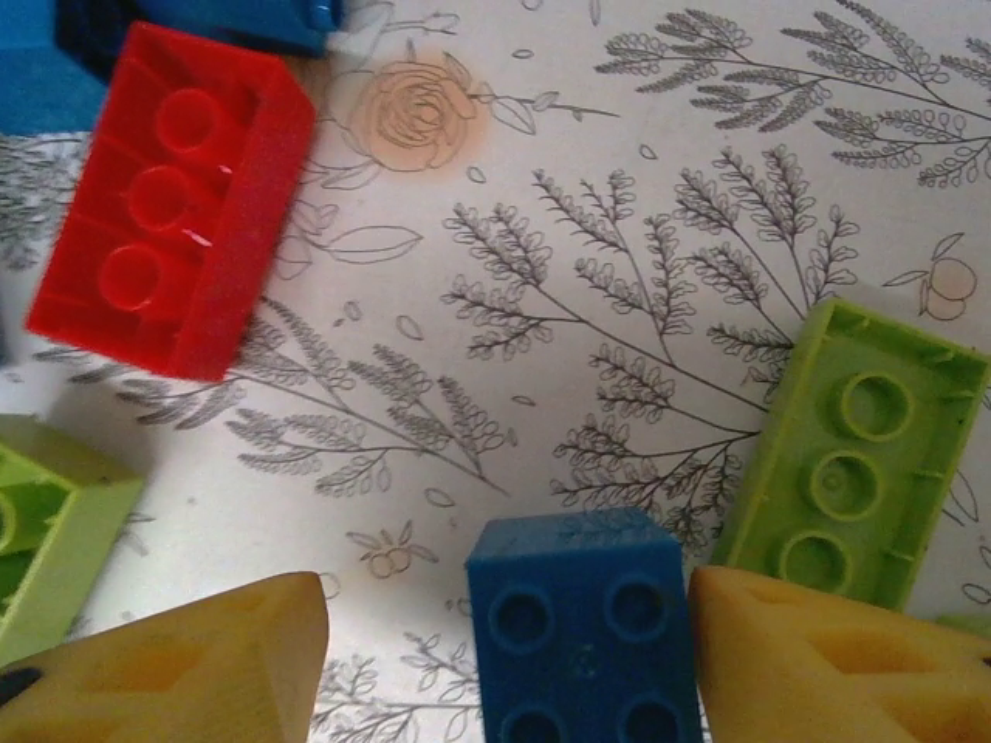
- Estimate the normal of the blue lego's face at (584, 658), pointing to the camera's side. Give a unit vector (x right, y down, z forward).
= x=-0.10, y=-0.06, z=-0.99
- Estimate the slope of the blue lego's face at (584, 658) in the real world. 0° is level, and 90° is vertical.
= 2°
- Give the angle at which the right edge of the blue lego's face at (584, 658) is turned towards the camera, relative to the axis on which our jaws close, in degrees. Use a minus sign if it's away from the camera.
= 5
